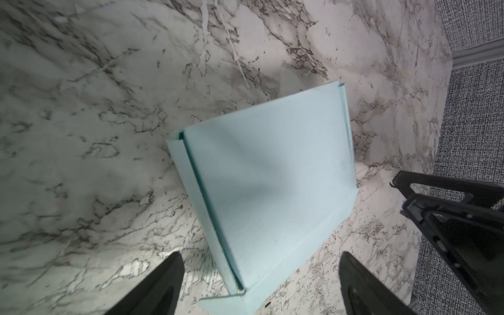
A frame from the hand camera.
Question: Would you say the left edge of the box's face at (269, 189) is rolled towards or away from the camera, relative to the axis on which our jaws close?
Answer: towards the camera

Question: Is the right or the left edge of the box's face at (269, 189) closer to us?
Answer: the left edge

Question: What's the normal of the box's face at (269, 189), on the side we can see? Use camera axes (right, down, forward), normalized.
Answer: x=0.50, y=0.03, z=-0.87

